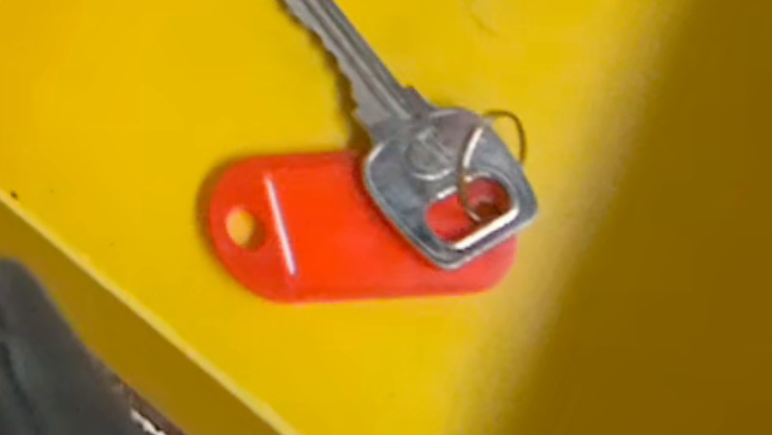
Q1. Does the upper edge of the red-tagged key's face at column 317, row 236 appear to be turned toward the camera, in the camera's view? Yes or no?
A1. no

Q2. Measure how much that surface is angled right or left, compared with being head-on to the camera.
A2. 13° right

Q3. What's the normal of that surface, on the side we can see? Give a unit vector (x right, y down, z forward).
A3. [0.26, -0.20, -0.94]

